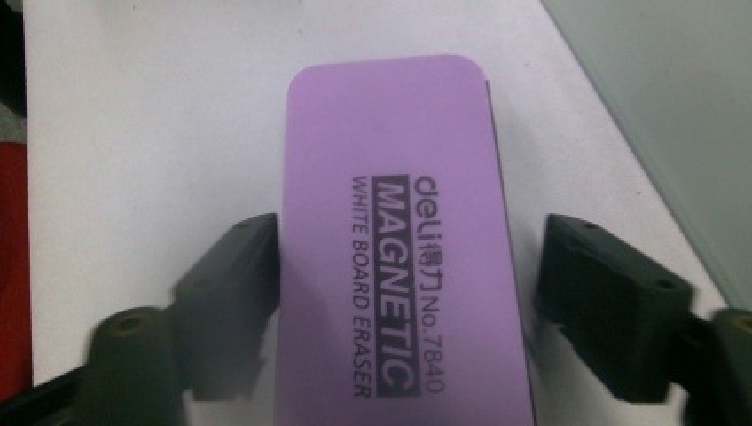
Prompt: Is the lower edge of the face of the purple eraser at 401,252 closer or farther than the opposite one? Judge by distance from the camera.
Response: Closer.

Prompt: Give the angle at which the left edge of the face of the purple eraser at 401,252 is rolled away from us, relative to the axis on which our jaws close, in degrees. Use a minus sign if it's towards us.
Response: 7

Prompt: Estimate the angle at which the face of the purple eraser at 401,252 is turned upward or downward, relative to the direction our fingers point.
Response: Up by 34 degrees.

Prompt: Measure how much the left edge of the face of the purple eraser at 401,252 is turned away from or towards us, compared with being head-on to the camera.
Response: Away by 2 degrees.

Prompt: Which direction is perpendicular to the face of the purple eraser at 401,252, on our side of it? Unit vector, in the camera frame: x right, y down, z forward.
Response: x=-0.10, y=-0.28, z=-0.95

